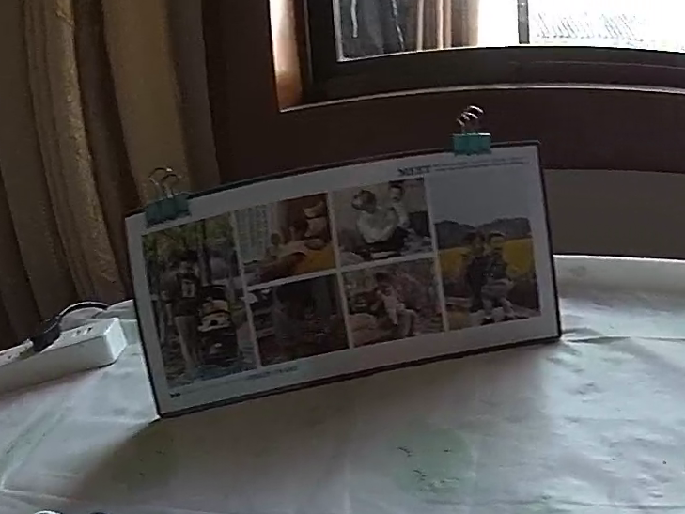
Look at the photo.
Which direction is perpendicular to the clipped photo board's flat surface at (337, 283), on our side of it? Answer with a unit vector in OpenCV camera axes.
x=-0.01, y=-0.02, z=-1.00
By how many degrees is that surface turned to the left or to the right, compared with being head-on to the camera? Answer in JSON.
{"direction": "left", "degrees": 1}
